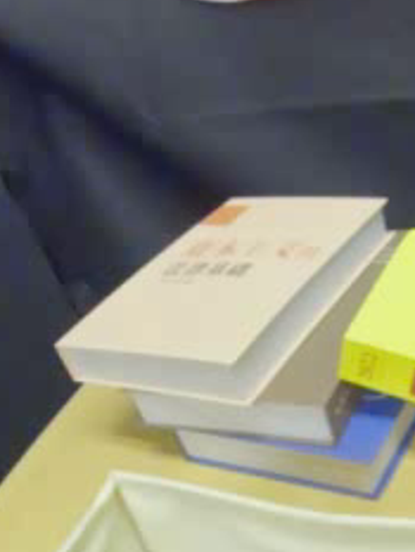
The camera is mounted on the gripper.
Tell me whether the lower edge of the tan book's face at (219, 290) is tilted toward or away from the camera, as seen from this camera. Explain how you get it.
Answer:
Normal (right, down, forward): [-0.26, -0.87, -0.42]
Result: Toward.
